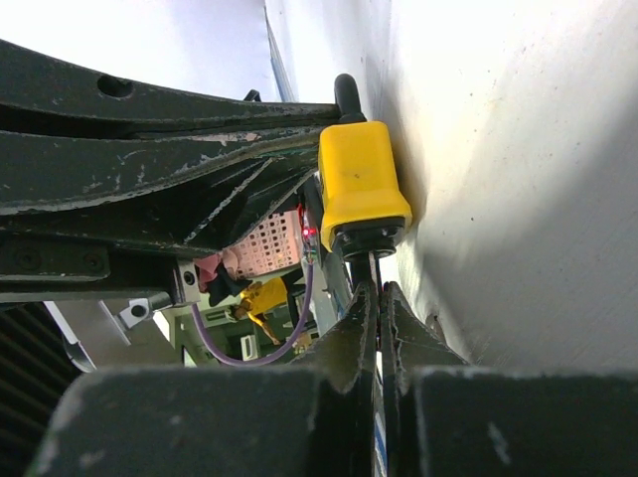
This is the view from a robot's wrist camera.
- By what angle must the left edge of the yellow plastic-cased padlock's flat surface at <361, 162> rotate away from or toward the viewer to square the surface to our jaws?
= turn it away from the viewer by 4°
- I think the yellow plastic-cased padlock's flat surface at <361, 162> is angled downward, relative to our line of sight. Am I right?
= nope
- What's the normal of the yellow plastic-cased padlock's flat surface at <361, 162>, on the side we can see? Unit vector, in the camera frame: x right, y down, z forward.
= (-0.07, -0.25, -0.96)
